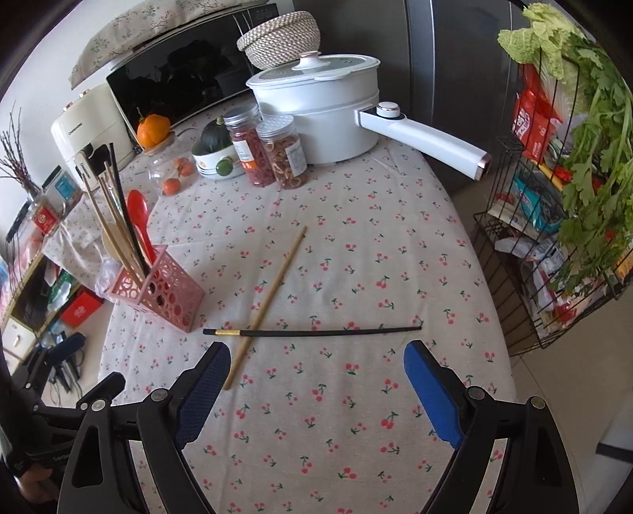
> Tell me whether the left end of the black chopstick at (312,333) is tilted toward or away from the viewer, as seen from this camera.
Away.
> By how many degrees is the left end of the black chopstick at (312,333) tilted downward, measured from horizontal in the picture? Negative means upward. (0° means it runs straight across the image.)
1
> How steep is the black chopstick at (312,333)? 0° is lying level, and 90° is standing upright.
2 degrees.
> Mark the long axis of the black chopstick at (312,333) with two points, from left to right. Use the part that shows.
(203,331) and (421,327)
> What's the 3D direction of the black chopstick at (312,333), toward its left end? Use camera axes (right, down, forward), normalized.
[-0.99, 0.06, 0.13]
